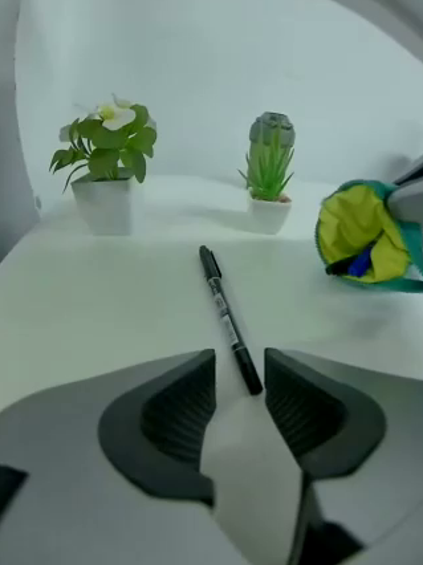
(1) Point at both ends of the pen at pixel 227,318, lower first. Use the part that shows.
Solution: 256,394 and 202,245
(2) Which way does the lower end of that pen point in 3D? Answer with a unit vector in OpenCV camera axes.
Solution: (0.23, 0.71, -0.67)
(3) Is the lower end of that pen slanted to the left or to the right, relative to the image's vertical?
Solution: right
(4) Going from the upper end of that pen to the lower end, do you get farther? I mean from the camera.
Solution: no
